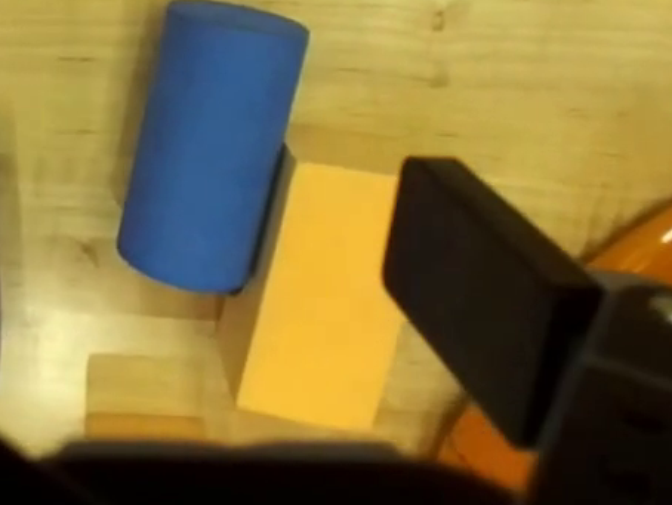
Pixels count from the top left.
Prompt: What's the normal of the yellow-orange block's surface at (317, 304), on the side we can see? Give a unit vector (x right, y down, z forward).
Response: (0.23, 0.41, -0.89)

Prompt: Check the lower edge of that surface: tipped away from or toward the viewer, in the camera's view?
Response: Away

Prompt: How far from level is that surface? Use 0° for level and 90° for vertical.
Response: 1 degree

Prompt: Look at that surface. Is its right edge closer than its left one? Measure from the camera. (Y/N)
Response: N

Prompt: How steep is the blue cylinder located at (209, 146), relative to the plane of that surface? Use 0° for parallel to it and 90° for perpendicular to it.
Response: 0 degrees

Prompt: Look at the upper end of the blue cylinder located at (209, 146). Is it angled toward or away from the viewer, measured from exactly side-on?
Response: Toward

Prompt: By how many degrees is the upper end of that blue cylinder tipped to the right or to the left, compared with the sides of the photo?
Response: 12 degrees right

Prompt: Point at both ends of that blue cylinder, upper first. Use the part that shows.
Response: (238, 6) and (180, 287)

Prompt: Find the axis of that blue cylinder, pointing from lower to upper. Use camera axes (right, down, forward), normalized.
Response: (0.24, -0.91, -0.35)

